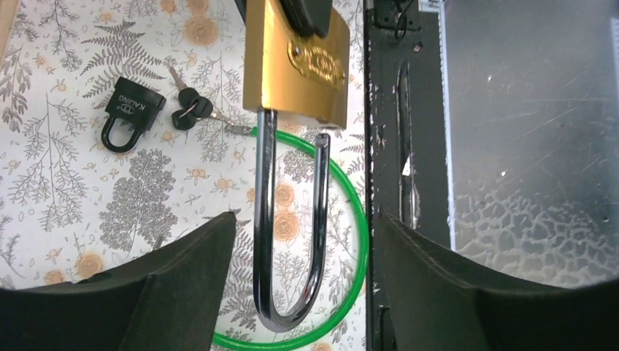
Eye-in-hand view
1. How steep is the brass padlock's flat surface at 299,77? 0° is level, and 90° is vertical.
42 degrees
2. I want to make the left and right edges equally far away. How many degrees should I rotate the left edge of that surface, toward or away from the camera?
turn it away from the camera by 49 degrees
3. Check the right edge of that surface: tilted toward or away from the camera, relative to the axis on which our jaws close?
away
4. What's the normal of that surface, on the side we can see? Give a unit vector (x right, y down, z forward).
[0.77, 0.05, -0.64]
